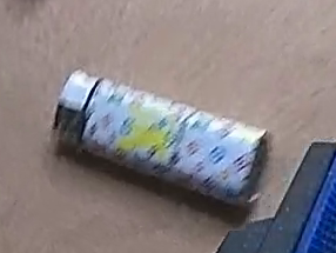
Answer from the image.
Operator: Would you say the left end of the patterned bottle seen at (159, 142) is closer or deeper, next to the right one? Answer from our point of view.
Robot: deeper
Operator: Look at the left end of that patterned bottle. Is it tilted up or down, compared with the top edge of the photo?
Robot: up
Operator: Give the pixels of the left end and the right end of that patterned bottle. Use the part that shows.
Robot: (58, 100) and (263, 180)
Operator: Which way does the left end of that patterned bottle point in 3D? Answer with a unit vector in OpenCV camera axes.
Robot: [-0.79, -0.27, 0.55]
